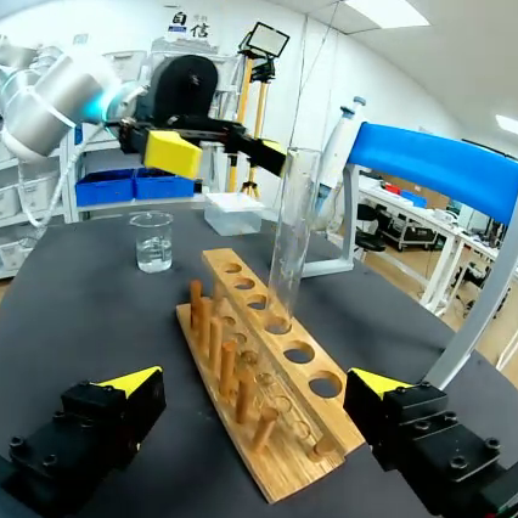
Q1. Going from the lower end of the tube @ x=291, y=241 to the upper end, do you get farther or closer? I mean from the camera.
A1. Closer

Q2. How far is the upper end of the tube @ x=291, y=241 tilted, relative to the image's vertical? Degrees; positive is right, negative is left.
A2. 10

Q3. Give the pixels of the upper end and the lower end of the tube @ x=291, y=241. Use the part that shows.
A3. x=306, y=148 and x=274, y=333

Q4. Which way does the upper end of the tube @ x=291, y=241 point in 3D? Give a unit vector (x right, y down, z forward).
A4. (0.11, -0.90, -0.43)

